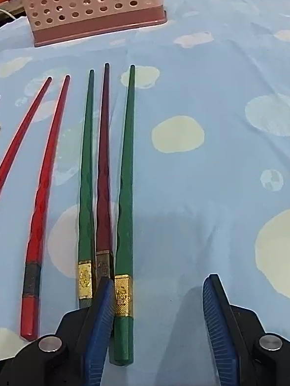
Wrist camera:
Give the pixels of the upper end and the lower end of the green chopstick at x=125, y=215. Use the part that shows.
x=132, y=65 and x=124, y=365
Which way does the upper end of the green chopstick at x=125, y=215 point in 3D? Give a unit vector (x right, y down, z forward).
(-0.01, -0.75, 0.66)
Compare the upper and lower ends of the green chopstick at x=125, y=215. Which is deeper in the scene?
upper
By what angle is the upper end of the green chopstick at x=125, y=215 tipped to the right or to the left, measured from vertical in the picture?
2 degrees right
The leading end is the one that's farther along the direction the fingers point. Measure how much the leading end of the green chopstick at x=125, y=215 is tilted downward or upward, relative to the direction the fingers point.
37 degrees up
